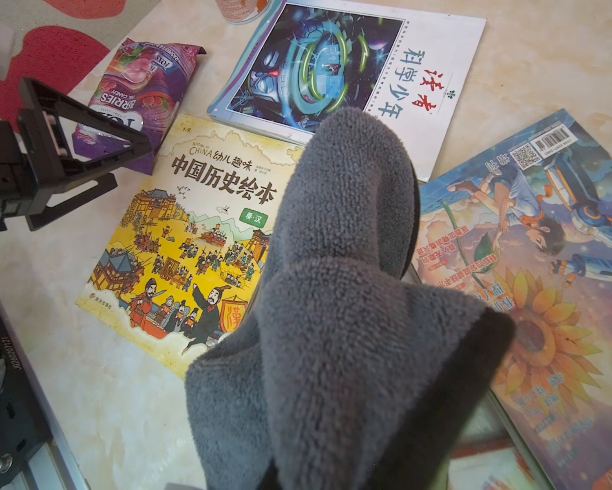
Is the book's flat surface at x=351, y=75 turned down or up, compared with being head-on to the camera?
up
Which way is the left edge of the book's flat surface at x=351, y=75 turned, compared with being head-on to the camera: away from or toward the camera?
away
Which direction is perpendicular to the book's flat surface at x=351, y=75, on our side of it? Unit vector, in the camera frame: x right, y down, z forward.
[-0.25, -0.30, -0.92]
